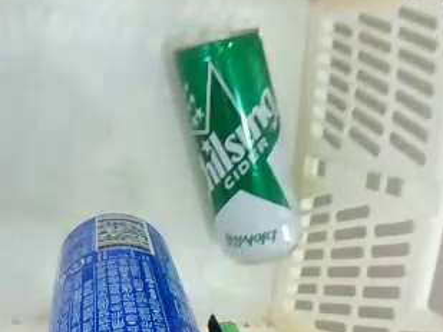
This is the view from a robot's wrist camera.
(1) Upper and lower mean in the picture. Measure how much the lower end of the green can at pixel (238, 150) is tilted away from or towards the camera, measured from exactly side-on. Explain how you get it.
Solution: Ends: lower (262, 260); upper (210, 40)
Axis, upper to lower (right, down, forward): [0.23, 0.96, 0.17]
Result: Away from the camera by 9°
